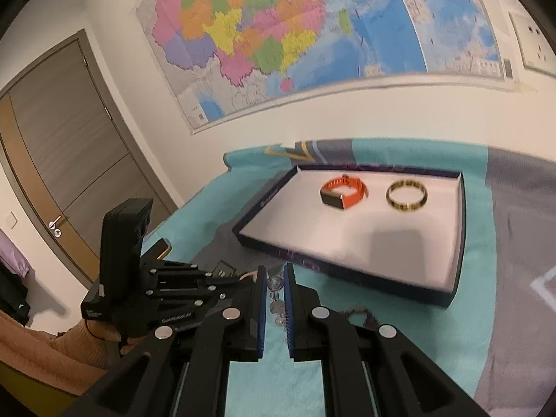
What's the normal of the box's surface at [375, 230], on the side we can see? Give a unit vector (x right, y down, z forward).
x=-0.39, y=-0.74, z=-0.54
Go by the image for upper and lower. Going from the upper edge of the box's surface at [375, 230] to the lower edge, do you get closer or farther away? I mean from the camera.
Closer.
